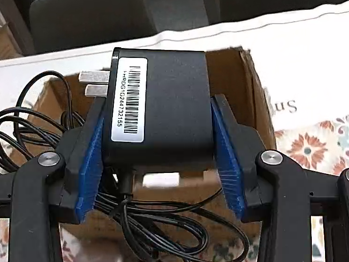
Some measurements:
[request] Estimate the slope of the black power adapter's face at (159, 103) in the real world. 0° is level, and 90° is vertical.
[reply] 24 degrees
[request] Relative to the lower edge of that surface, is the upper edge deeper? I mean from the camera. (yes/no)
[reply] Yes
